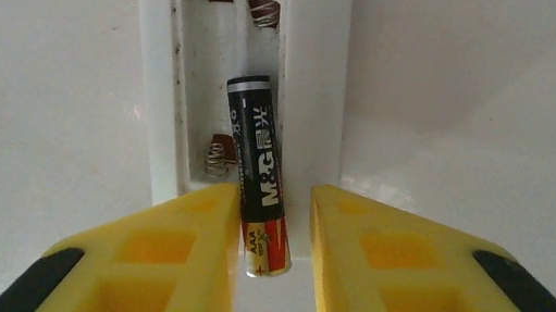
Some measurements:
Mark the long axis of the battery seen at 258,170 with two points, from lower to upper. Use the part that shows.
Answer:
267,276 and 250,76
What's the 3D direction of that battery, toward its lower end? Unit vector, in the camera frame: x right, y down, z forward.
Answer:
(0.08, 0.95, 0.29)
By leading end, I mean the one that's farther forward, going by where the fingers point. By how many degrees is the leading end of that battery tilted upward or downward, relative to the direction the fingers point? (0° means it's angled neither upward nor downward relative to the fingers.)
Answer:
66 degrees upward
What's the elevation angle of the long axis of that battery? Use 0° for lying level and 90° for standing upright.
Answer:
13 degrees
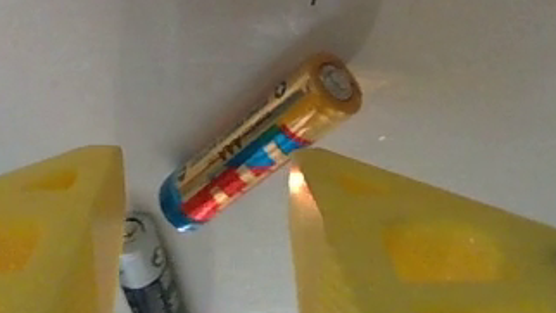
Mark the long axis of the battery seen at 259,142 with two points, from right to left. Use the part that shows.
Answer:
350,70 and 165,216
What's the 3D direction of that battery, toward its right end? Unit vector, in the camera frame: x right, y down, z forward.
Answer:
(0.63, -0.46, -0.63)
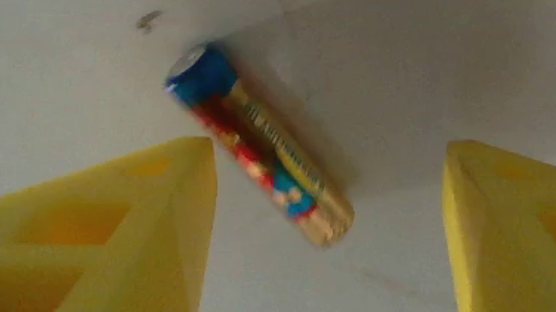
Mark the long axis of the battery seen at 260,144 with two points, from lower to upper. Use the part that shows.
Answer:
341,236 and 183,56
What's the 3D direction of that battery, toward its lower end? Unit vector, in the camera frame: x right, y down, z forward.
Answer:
(0.57, 0.63, 0.52)
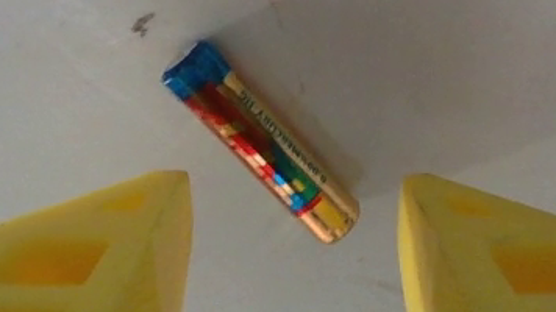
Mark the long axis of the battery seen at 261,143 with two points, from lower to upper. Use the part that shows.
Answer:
346,233 and 180,57
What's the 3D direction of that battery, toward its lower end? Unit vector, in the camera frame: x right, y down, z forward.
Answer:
(0.64, 0.66, 0.40)
